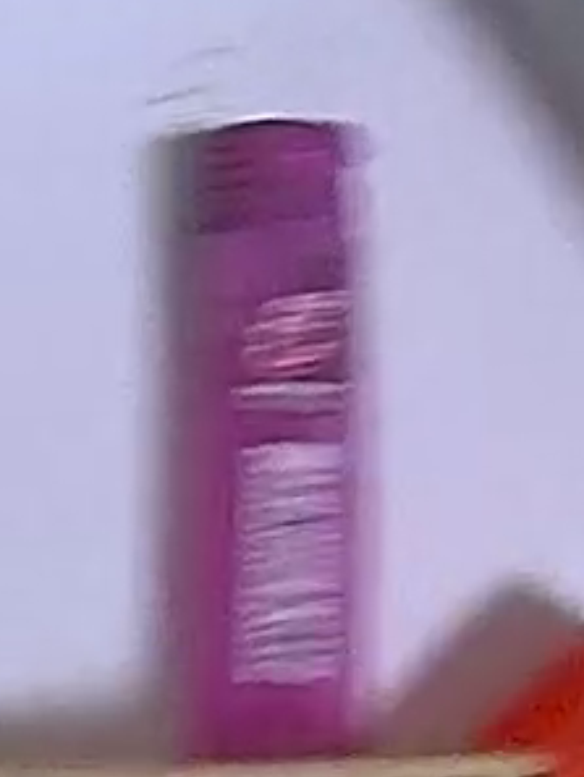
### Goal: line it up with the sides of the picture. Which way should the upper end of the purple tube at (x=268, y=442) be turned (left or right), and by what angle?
turn it left by 2°

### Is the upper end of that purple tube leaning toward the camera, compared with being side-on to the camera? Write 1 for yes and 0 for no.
0

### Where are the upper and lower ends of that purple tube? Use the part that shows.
(x=268, y=121) and (x=249, y=762)

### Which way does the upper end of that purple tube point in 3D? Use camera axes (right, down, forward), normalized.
(0.02, -0.95, 0.30)

